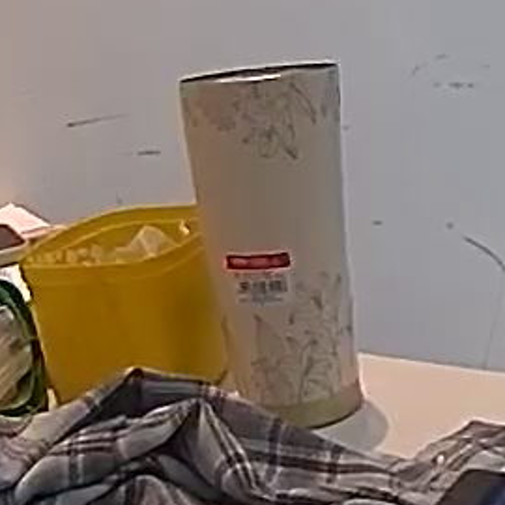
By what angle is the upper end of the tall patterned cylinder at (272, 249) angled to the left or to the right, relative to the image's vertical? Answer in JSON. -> {"direction": "left", "degrees": 6}
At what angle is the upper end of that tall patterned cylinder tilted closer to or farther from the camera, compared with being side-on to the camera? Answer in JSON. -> {"direction": "closer", "degrees": 13}
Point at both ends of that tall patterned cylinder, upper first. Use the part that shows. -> (258, 65) and (298, 432)
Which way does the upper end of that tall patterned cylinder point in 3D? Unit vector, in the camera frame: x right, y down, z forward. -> x=-0.11, y=-0.97, z=-0.22
